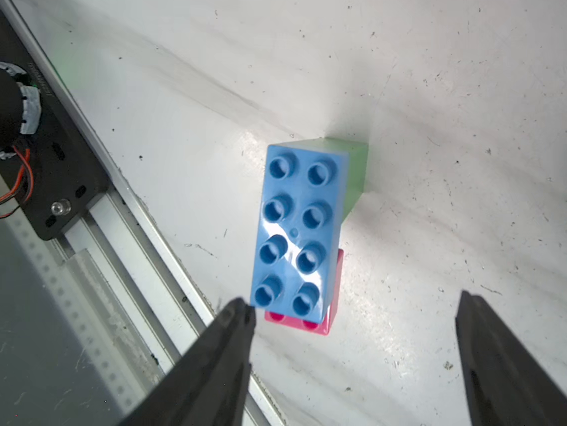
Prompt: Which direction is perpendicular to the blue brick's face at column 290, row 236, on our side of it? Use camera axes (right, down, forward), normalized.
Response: [-0.34, 0.19, -0.92]

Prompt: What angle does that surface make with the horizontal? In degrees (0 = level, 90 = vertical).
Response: 2°

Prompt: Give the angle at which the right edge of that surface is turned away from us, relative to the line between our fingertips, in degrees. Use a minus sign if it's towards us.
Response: -8

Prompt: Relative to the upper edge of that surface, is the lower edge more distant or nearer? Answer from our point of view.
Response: more distant

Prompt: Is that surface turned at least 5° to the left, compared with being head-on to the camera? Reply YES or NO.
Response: YES

